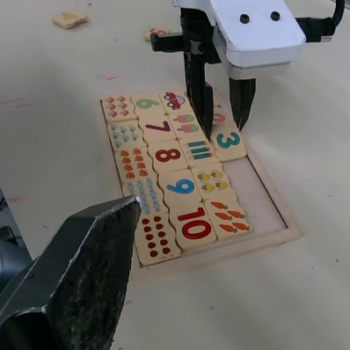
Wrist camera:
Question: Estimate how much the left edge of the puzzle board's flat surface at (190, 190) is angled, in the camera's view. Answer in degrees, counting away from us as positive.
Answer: -6

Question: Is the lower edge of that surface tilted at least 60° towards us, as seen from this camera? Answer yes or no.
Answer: No.

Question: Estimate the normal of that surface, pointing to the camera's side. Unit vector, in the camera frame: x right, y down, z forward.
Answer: [0.04, -0.67, -0.74]

